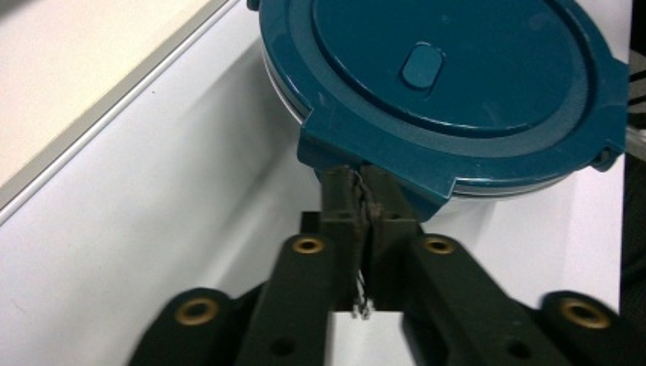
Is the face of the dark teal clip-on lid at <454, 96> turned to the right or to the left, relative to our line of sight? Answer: Right.
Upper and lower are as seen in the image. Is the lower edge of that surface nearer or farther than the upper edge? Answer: Nearer.
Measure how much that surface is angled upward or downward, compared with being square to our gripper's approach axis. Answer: 42° up.
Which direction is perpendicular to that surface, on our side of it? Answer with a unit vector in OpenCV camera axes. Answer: [0.12, -0.41, -0.90]
